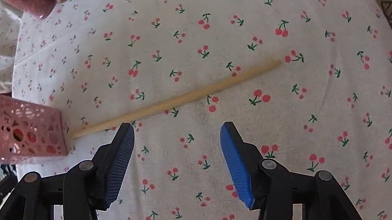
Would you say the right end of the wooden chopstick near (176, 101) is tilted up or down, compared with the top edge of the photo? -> up
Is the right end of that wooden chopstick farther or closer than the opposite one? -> closer
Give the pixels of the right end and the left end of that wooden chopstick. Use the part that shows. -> (281, 62) and (70, 135)
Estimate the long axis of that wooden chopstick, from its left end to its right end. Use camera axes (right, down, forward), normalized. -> x=0.92, y=-0.31, z=-0.23
